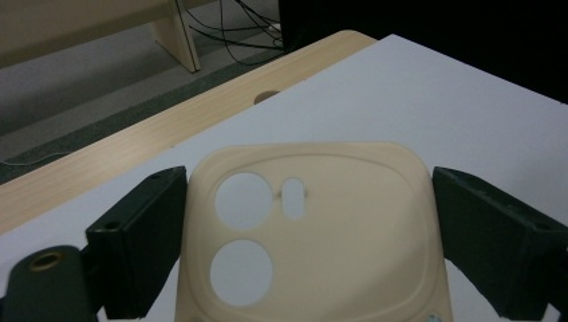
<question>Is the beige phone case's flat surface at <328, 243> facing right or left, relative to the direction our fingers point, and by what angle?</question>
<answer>left by 3 degrees</answer>
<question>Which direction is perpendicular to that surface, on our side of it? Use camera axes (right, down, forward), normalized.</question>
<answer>[-0.04, -0.26, -0.96]</answer>
